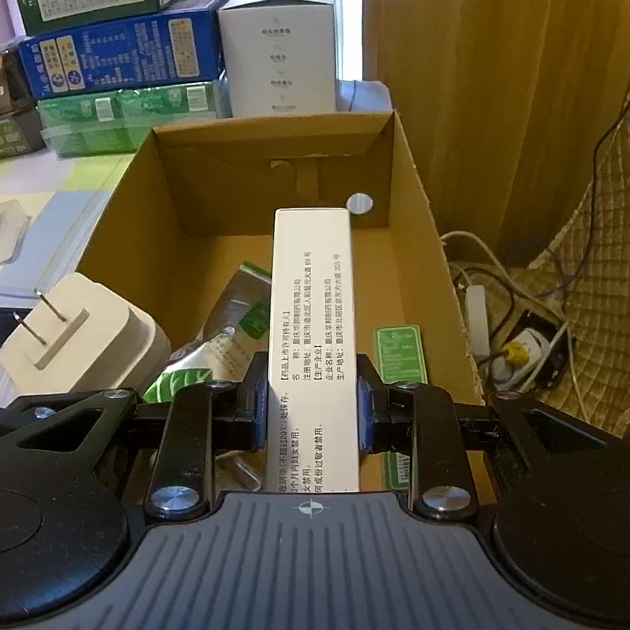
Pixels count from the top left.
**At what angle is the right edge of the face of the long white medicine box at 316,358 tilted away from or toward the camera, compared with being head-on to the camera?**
2 degrees toward

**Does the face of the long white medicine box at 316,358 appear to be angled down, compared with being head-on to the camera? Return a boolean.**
False

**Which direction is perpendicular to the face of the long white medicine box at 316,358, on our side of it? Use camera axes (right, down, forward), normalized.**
(-0.03, -0.40, -0.92)

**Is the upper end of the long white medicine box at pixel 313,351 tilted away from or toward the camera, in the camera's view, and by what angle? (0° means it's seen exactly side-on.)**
21 degrees away

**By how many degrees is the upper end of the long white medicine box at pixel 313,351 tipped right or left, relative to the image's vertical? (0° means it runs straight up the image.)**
1 degree right

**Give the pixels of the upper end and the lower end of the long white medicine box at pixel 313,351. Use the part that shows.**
316,208 and 310,493

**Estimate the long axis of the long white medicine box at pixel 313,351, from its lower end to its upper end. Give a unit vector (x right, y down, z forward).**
(0.02, -0.92, 0.40)

